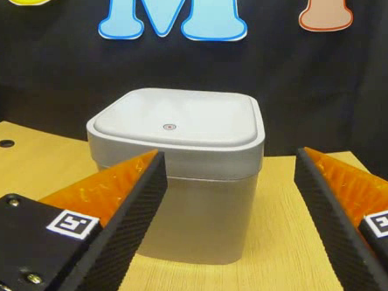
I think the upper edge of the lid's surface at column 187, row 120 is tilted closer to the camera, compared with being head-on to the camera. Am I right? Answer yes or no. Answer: No
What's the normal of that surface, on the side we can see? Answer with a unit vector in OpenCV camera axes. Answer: x=-0.03, y=-0.87, z=-0.49
